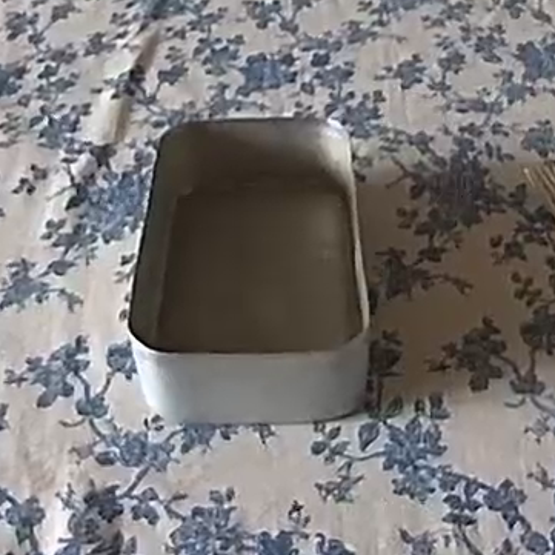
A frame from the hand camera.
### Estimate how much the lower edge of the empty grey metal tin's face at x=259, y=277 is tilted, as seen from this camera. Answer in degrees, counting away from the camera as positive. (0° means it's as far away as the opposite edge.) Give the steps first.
Normal (right, down, forward): x=-0.05, y=-0.72, z=-0.69
Result: -47

